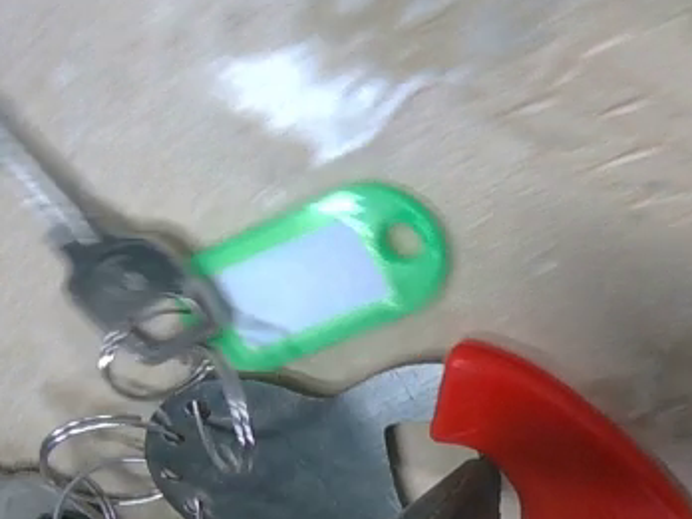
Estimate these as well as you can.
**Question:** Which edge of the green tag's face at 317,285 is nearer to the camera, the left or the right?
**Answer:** right

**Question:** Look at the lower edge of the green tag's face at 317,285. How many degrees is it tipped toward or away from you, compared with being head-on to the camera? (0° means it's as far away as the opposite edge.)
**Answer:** away by 28 degrees

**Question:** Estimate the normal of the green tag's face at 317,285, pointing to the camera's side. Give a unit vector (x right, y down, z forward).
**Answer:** (-0.34, 0.41, -0.85)

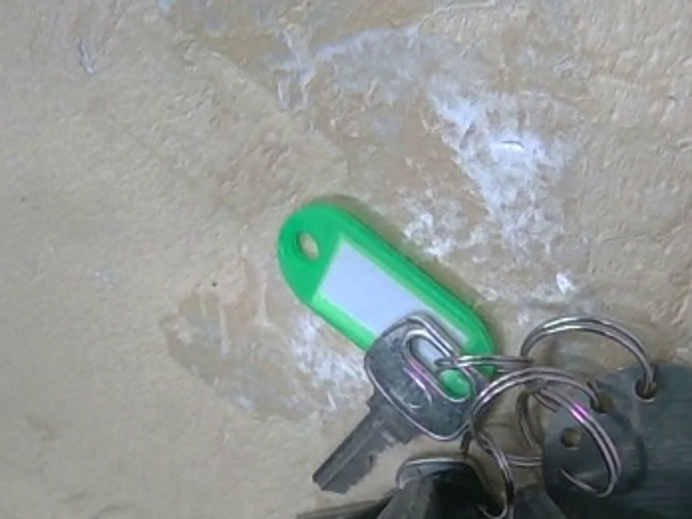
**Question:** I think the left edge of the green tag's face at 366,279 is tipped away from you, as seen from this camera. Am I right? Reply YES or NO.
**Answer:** YES

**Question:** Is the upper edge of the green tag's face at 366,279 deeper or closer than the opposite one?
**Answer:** closer

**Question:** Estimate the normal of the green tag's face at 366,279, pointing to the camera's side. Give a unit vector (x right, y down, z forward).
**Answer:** (-0.49, 0.25, -0.84)

